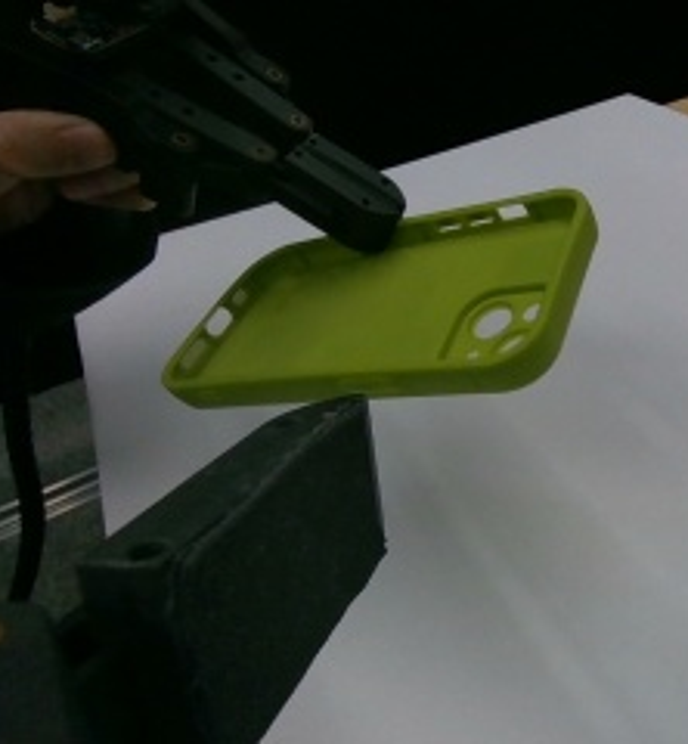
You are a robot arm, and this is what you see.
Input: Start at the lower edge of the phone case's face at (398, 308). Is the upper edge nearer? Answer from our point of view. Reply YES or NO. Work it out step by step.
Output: Normal (right, down, forward): x=-0.59, y=-0.61, z=-0.52
Result: NO
